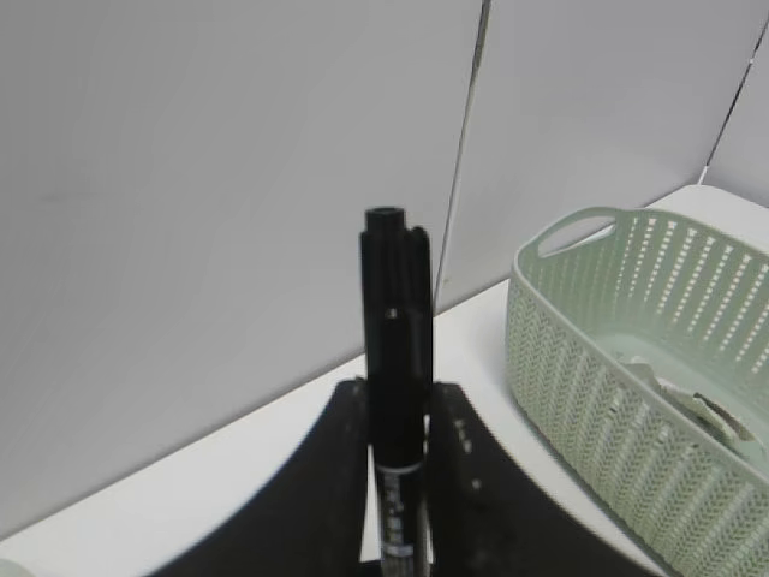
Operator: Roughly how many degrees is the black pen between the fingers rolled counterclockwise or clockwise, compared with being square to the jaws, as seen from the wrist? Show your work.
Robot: Ends: upper (395, 208); lower (401, 576)
Axis, lower to upper (right, down, forward): (-0.02, -0.97, -0.25)
Fingers: (0.01, -0.39, 0.92)
Result: 2 degrees counterclockwise.
